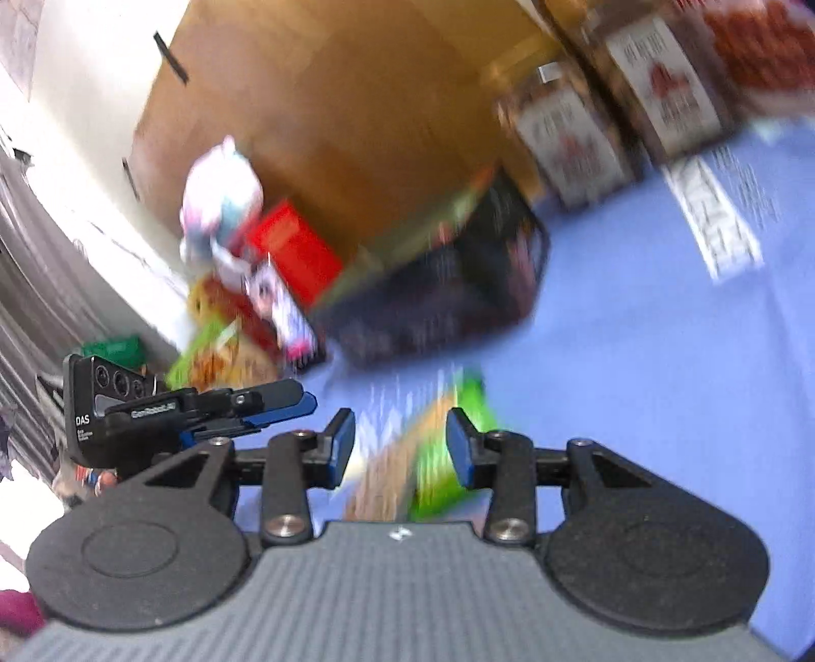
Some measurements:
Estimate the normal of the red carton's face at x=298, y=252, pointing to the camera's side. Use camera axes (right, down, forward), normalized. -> x=0.69, y=-0.31, z=-0.66
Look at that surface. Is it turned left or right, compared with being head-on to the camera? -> right
